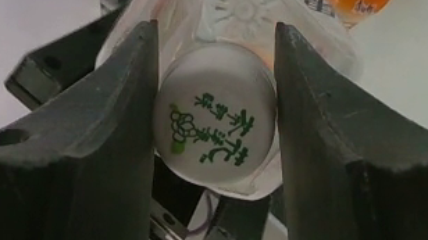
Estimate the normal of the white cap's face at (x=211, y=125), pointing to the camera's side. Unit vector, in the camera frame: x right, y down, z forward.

x=0.00, y=0.21, z=-0.98

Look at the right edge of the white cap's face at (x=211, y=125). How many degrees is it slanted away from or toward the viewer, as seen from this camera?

0 degrees.

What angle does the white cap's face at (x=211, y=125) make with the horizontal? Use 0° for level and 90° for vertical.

57 degrees.

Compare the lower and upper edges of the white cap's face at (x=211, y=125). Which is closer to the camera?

The upper edge.

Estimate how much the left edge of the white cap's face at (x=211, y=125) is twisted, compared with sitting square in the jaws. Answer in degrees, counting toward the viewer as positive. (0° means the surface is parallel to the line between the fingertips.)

2

